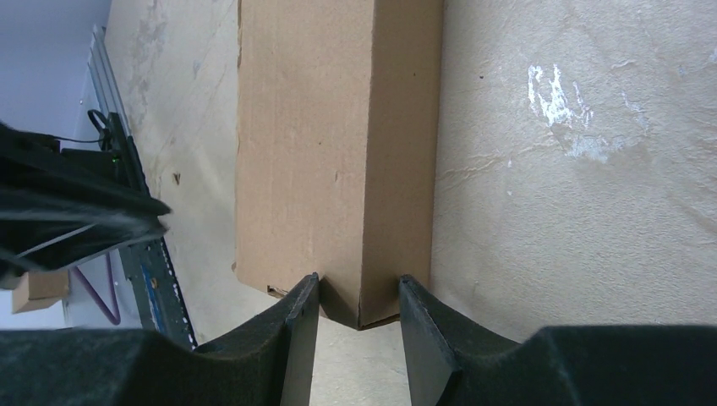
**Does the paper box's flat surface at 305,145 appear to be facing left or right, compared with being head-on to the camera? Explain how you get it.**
Normal (right, down, forward): [-0.70, 0.00, -0.72]
Result: Left.

